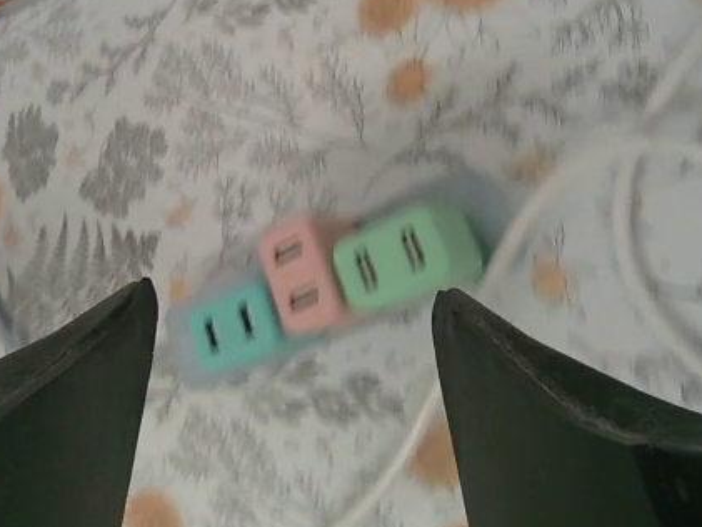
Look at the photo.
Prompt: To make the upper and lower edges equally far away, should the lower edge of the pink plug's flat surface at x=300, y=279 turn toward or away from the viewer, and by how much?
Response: turn it toward the viewer by 3°

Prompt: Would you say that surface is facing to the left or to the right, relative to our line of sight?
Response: to the left

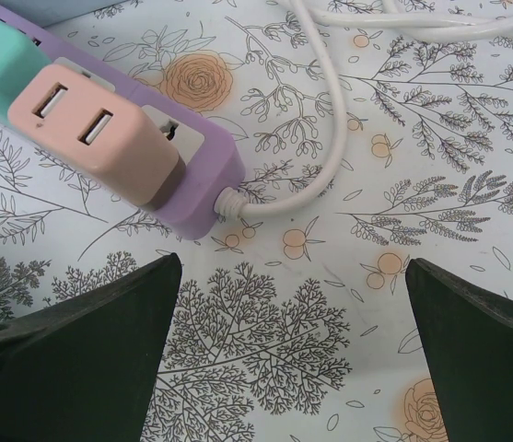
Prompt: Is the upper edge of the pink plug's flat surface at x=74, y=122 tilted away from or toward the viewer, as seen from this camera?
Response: away from the viewer

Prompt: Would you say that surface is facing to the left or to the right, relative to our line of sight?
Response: to the left

